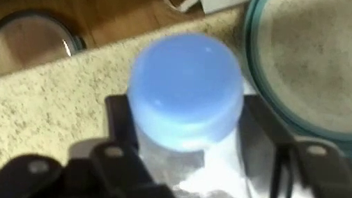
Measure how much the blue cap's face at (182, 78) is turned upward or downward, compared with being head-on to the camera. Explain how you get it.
Normal (right, down, forward): x=0.03, y=-0.50, z=-0.87
Result: 32° upward
